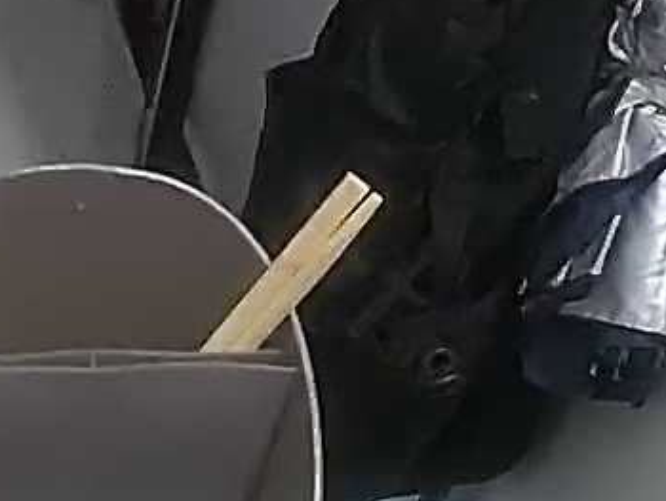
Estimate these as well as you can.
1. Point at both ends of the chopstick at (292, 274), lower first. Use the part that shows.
(217, 363) and (368, 185)
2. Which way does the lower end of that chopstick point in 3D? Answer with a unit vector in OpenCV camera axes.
x=-0.63, y=0.74, z=0.23
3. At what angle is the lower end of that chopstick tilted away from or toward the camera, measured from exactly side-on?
15° away from the camera
